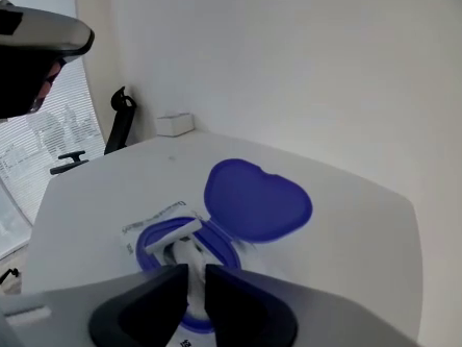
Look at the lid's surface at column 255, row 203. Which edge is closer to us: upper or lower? lower
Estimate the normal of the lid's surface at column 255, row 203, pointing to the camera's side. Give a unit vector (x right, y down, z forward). (-0.21, -0.53, -0.82)
